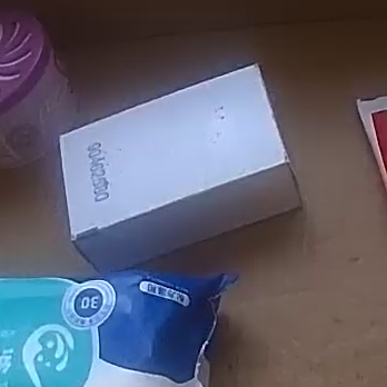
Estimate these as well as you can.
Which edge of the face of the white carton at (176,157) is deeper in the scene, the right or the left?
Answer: Left
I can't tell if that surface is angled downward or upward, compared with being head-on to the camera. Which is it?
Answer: Up
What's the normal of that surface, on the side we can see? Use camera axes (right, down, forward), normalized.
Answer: [-0.28, -0.51, -0.81]
